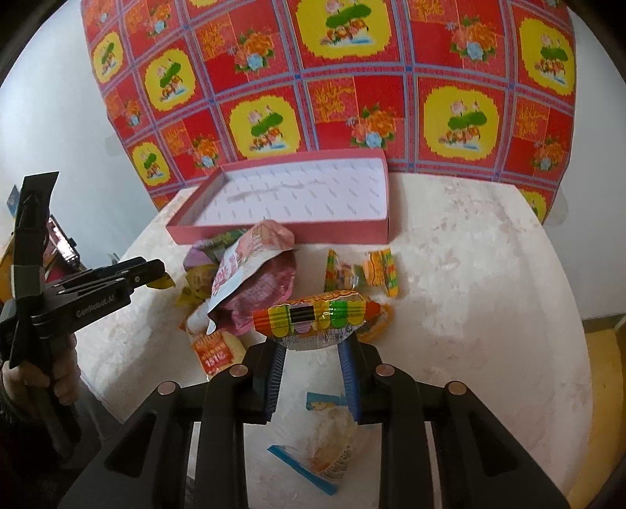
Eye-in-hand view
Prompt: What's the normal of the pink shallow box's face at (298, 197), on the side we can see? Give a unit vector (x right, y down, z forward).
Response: [-0.18, -0.68, -0.71]

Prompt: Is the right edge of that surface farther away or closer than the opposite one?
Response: Closer.

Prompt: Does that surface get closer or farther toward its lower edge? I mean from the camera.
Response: Closer.

